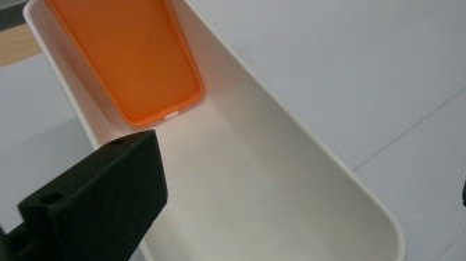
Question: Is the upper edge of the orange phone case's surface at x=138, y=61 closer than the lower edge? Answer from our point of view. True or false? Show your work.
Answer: Normal (right, down, forward): [0.34, 0.34, -0.88]
Result: True

